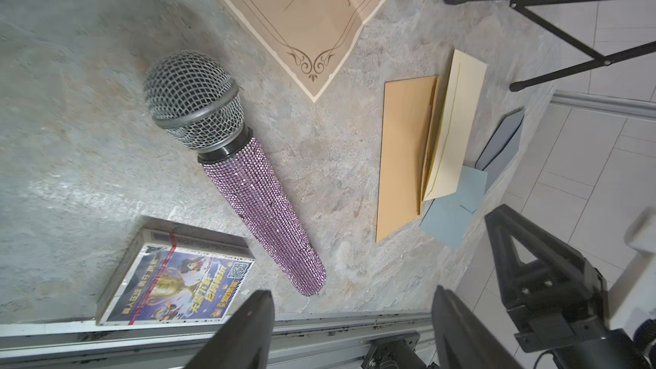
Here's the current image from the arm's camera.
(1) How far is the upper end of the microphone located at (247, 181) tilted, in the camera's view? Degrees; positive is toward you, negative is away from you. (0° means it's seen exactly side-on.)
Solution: 41
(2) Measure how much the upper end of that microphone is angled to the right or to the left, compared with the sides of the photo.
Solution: to the left by 32 deg
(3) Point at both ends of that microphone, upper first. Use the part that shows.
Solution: (167, 55) and (317, 292)
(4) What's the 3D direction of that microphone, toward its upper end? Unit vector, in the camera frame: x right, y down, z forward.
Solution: x=-0.29, y=-0.69, z=-0.66
